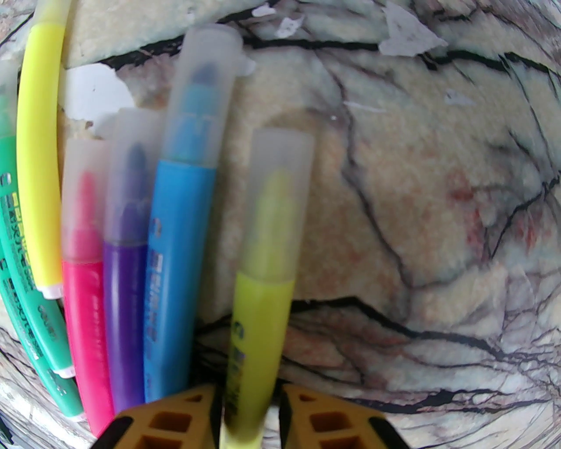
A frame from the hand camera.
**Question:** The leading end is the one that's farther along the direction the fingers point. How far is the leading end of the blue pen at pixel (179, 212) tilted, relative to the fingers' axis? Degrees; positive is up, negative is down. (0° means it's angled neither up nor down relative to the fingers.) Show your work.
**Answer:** Ends: upper (216, 23); lower (166, 404)
Axis, lower to upper (right, down, forward): [0.19, -0.97, -0.15]
Fingers: [-0.08, -0.45, 0.89]
Result: 73

